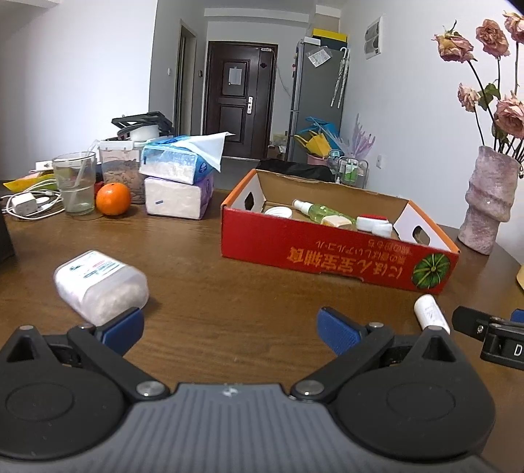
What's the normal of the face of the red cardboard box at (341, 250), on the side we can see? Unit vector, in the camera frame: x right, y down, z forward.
x=-0.15, y=0.48, z=-0.87
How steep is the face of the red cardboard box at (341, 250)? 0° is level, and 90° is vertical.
87 deg
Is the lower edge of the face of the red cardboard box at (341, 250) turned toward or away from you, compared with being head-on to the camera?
Away
